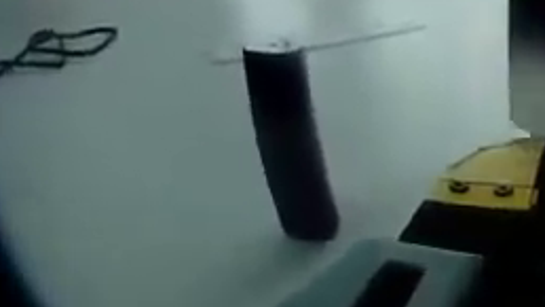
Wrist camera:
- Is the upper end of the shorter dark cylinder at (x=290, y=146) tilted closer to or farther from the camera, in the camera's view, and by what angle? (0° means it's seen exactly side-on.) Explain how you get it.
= Ends: upper (x=274, y=48); lower (x=318, y=242)
Axis, lower to upper (right, down, forward): [-0.17, -0.89, -0.42]
Result: 25 degrees closer.
